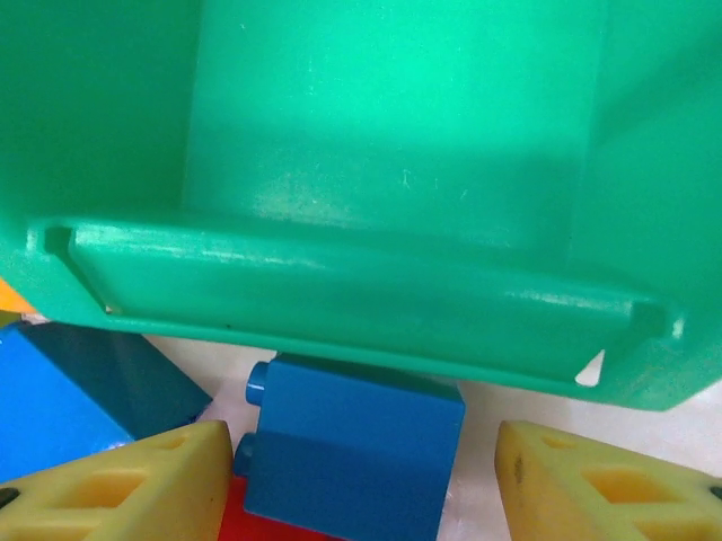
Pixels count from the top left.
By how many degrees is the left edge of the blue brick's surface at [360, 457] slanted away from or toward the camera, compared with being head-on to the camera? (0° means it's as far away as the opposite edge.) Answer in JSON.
{"direction": "away", "degrees": 6}
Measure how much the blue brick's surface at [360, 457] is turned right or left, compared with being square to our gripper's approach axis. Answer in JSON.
{"direction": "left", "degrees": 7}
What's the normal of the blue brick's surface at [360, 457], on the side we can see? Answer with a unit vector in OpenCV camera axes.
x=-0.10, y=-0.05, z=-0.99
